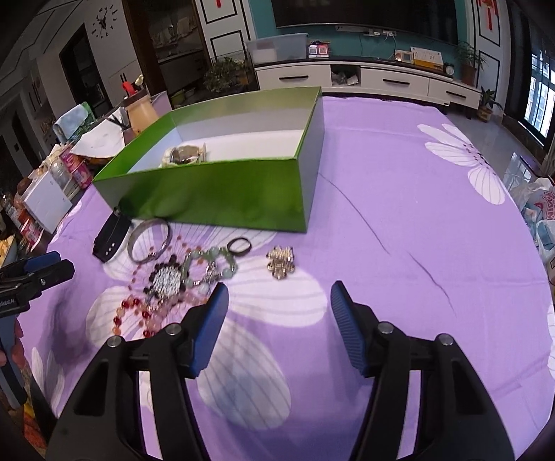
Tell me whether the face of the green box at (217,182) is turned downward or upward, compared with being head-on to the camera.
down
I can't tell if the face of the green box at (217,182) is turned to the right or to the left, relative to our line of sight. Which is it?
left
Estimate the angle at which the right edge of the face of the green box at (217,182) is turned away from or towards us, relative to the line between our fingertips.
13 degrees towards
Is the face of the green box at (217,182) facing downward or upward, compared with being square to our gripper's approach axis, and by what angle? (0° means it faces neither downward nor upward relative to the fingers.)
38 degrees down
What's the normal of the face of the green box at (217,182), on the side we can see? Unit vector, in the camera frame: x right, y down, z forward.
x=-0.23, y=0.77, z=-0.59
